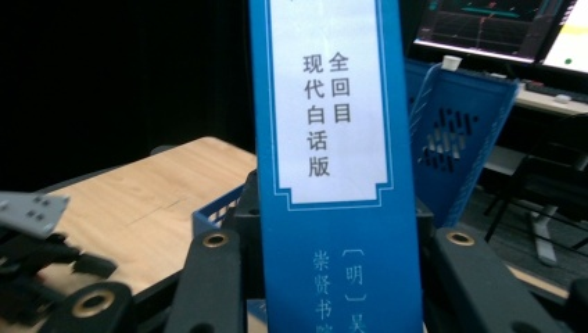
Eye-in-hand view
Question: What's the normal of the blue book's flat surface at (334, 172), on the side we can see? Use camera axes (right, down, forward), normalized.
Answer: (-0.06, -0.02, -1.00)

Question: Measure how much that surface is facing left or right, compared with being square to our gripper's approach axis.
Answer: 4° left.

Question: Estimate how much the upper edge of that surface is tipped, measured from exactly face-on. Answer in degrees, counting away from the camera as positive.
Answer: 0

